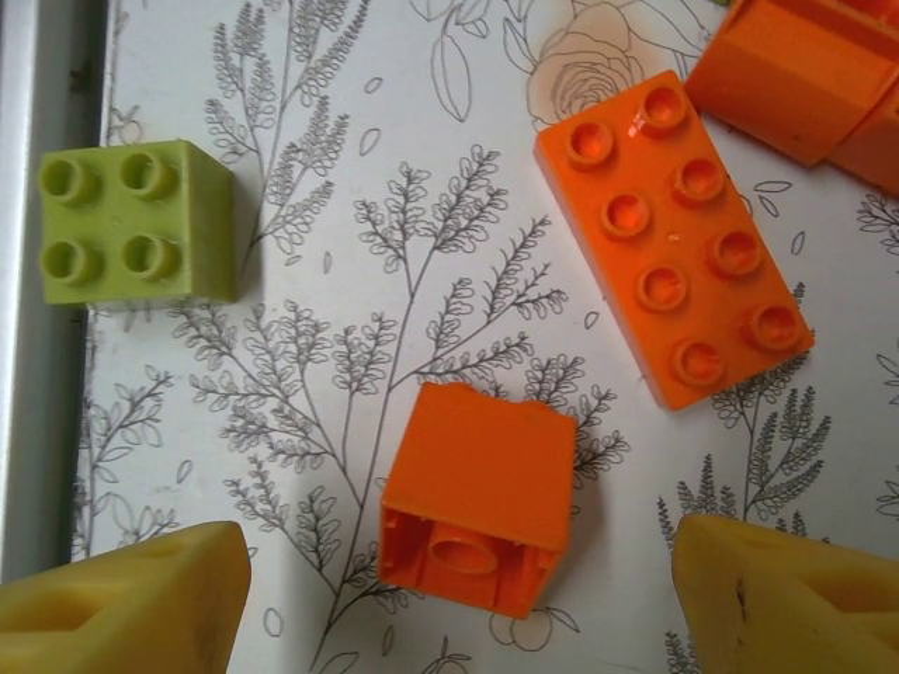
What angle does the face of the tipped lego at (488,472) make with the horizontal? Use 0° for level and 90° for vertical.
41 deg.
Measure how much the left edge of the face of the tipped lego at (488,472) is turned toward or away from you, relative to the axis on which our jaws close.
4 deg toward.
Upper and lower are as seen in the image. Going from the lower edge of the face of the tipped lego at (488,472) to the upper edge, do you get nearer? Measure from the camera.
No.
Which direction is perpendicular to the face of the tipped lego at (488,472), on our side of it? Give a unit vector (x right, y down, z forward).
x=0.05, y=-0.68, z=-0.73
